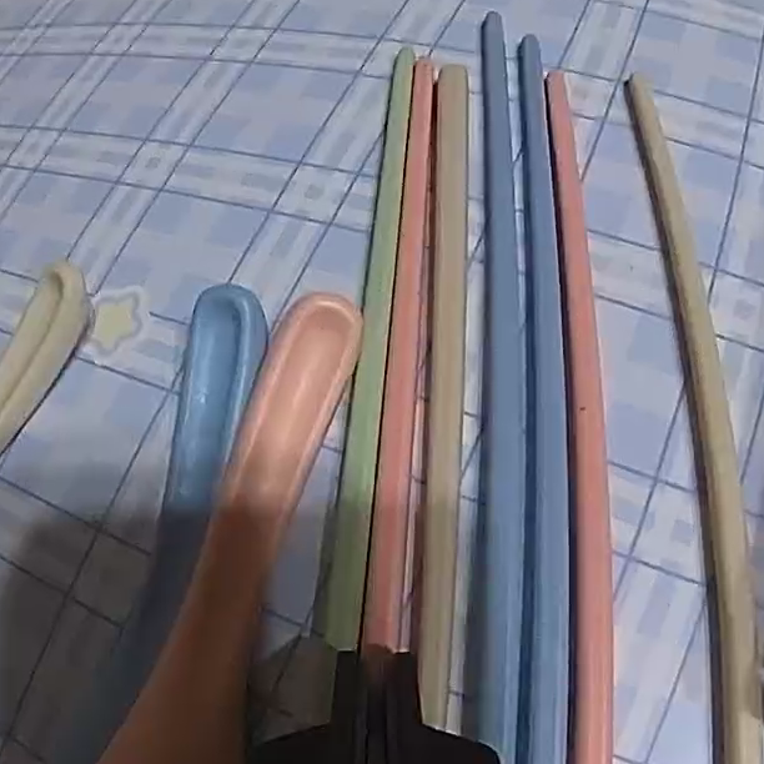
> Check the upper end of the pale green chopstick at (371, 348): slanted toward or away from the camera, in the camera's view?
Away.
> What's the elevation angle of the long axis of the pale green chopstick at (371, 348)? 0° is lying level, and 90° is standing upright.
1°.
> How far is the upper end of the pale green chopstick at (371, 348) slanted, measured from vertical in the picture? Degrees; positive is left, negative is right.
-6
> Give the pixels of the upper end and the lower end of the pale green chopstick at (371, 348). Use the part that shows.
(405, 49) and (339, 650)
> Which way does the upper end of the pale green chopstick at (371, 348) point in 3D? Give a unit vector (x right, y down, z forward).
[0.09, -0.90, 0.43]
